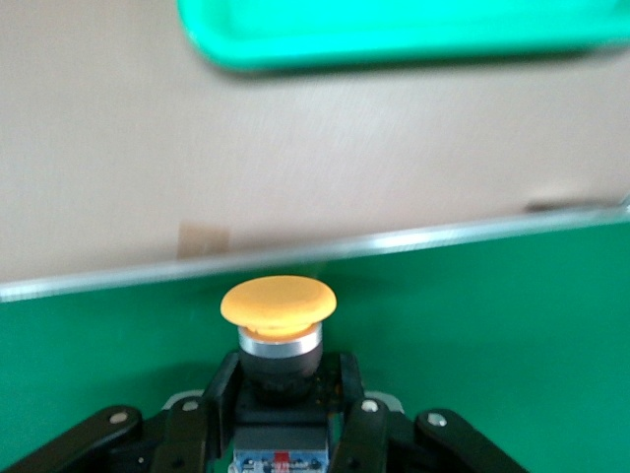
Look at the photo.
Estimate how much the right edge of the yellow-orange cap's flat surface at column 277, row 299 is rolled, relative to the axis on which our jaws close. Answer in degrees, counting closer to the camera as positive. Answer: 0
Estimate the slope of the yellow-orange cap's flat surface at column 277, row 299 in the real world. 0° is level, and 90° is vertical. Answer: 77 degrees
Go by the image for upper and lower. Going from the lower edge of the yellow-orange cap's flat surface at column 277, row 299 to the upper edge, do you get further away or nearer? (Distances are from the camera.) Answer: Further away
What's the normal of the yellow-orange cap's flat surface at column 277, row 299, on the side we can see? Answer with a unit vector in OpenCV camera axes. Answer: [-0.02, -0.93, -0.36]
